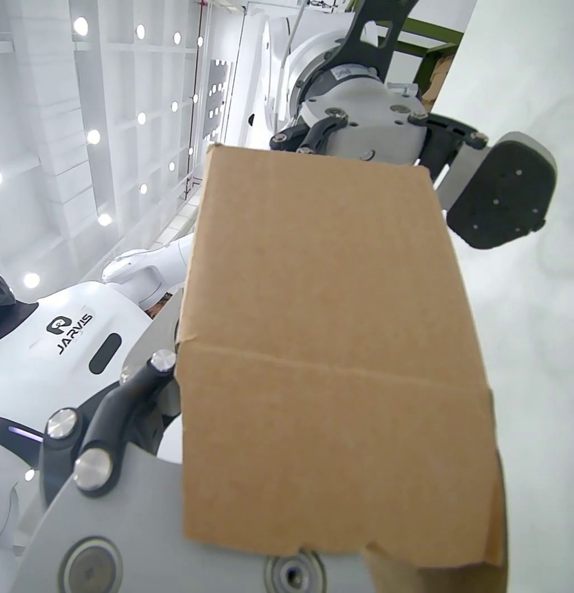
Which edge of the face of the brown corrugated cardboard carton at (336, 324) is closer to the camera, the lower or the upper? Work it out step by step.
Normal (right, down, forward): (0.24, -0.47, -0.85)
Result: The lower edge.
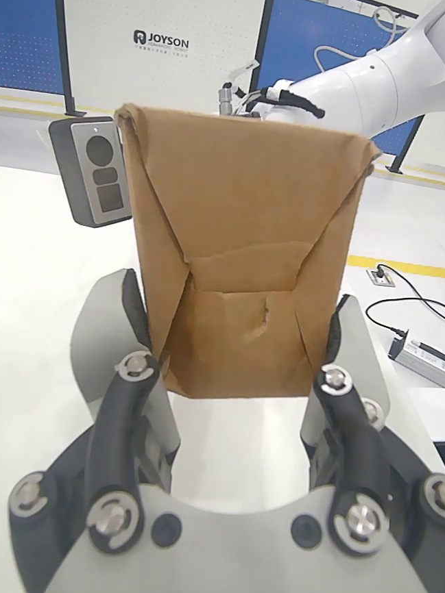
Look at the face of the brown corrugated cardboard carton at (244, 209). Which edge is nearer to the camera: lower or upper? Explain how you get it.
Normal (right, down, forward): (0.02, 0.48, -0.87)
Result: The upper edge.
